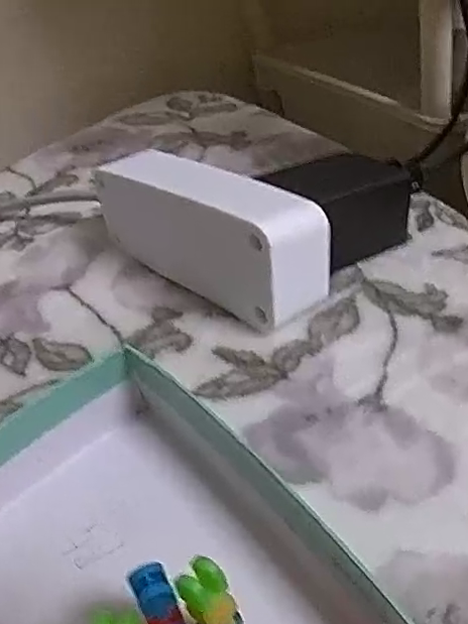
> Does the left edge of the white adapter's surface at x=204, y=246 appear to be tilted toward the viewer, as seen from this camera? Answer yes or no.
no
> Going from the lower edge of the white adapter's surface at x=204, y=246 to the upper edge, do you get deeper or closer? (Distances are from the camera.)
closer
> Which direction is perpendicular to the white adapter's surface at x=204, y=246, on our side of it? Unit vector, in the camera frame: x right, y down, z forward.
(-0.76, 0.41, -0.51)
